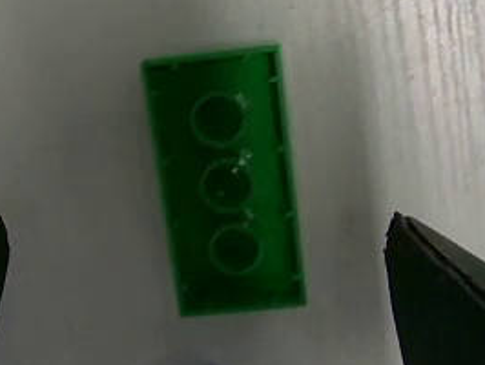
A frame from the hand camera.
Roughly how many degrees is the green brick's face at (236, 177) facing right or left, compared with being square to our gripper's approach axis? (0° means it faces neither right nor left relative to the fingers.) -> 5 degrees left
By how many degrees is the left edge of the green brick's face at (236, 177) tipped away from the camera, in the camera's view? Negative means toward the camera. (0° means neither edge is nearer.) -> 3
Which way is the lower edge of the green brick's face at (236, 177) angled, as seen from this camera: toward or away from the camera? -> away
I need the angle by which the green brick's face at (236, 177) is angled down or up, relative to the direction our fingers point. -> 36 degrees up
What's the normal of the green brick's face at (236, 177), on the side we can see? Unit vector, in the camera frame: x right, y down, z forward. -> (-0.05, 0.30, -0.95)
